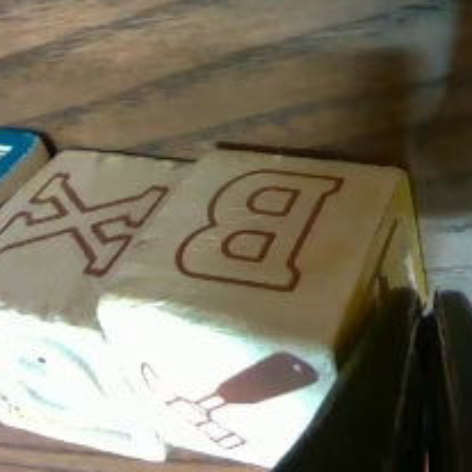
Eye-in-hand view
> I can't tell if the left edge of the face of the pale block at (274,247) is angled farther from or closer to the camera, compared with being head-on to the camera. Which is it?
farther
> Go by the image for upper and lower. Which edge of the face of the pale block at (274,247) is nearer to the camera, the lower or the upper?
lower
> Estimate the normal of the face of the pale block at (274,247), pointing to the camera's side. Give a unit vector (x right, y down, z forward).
x=-0.19, y=-0.73, z=-0.65
